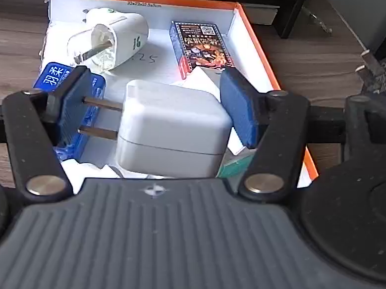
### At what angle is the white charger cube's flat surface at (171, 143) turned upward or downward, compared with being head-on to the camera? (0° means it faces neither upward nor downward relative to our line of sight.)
29° down.

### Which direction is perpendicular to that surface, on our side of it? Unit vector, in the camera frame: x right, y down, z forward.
[0.04, 0.48, -0.88]

